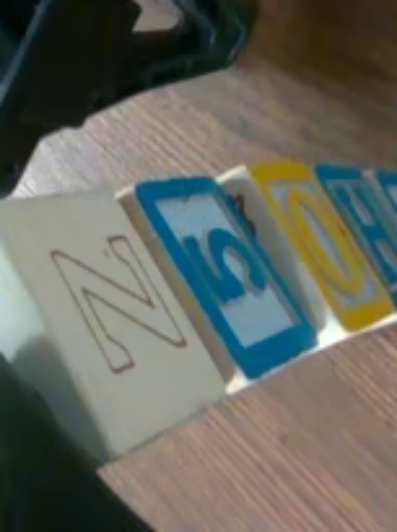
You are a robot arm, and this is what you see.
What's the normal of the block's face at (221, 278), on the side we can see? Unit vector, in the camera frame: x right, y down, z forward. (0.76, -0.46, -0.46)
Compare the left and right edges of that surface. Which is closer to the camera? The left edge
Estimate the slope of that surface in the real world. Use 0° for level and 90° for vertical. 86°
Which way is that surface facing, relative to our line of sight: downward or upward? Upward
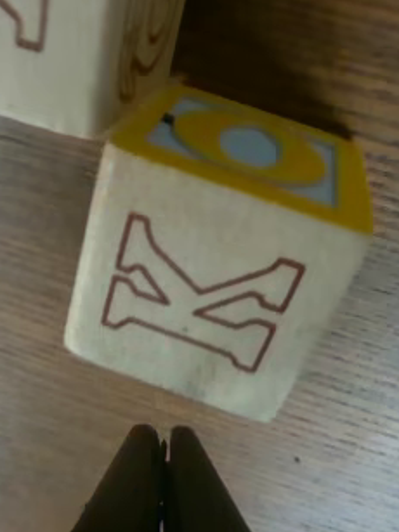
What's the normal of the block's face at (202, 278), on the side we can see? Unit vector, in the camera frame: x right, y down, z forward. (-0.16, 0.47, -0.87)
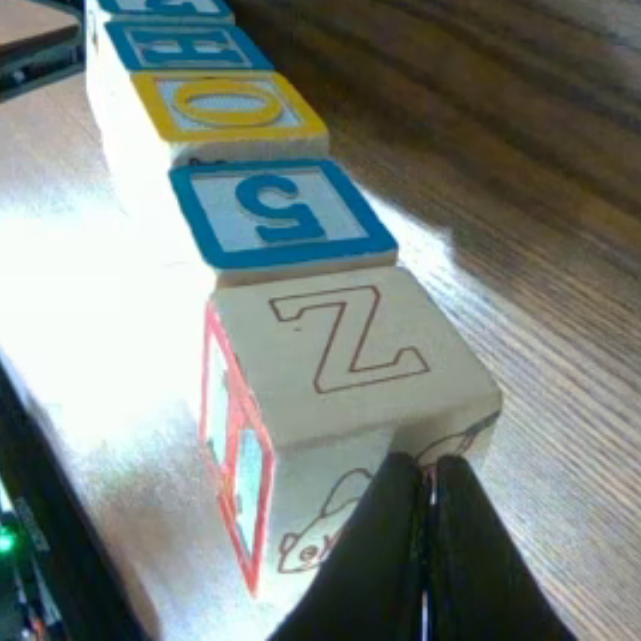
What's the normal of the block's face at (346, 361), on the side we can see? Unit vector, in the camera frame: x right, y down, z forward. (0.11, -0.76, -0.63)
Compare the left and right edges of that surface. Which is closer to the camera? The left edge
